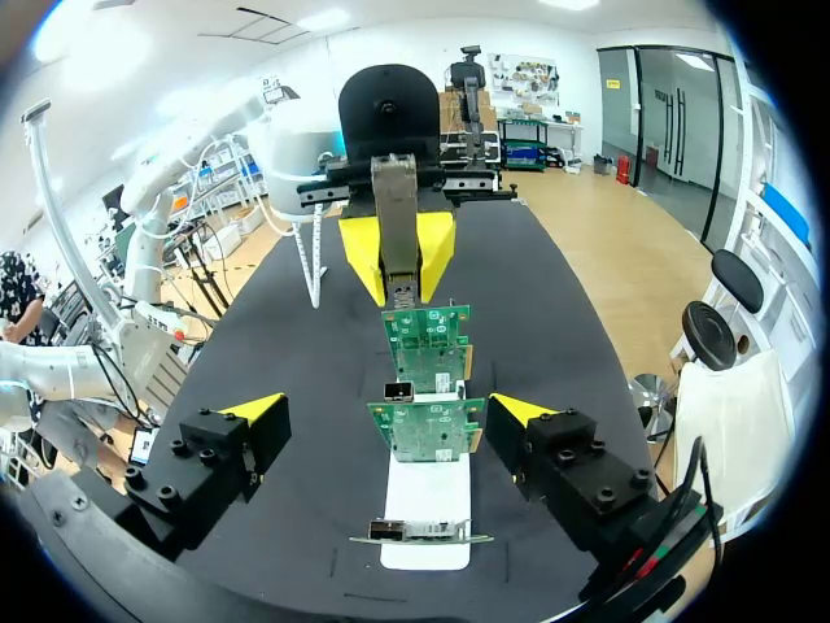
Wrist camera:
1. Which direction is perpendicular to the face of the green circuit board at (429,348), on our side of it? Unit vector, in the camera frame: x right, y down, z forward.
[0.00, 0.68, -0.73]
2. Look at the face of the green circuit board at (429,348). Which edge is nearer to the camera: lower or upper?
upper
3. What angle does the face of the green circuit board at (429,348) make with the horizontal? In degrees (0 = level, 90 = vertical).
90 degrees
